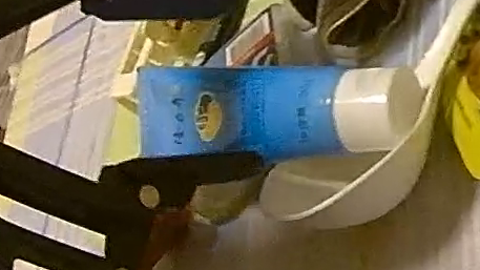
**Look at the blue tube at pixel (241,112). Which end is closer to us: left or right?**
right

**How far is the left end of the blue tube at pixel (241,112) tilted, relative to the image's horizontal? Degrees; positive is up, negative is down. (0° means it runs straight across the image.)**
0

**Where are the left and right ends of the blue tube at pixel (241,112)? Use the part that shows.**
(138,112) and (345,112)

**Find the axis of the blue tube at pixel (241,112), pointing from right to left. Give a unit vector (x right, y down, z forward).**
x=-0.67, y=-0.01, z=0.74

